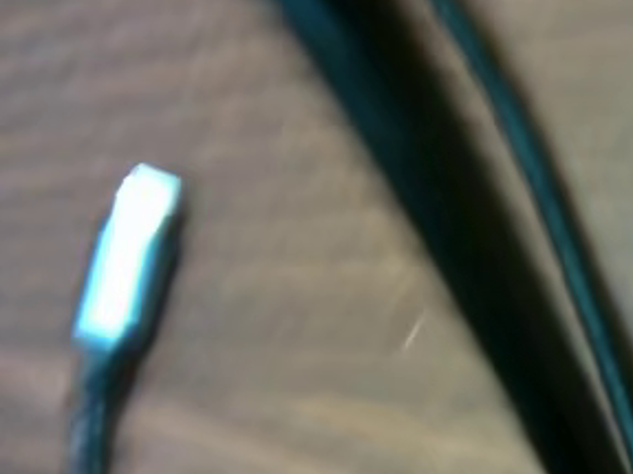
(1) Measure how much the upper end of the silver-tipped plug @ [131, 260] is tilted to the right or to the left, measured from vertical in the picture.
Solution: 16 degrees right.
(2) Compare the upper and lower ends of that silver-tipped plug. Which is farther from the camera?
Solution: Lower.
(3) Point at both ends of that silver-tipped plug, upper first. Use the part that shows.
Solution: [158, 169] and [103, 353]
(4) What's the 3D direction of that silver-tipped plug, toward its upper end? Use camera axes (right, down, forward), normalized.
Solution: x=0.33, y=-0.90, z=-0.29
